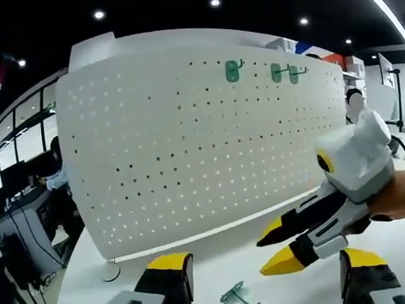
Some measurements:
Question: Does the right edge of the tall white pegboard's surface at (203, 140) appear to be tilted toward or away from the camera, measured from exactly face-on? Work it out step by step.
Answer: Normal (right, down, forward): x=0.24, y=0.13, z=-0.96
Result: away from the camera

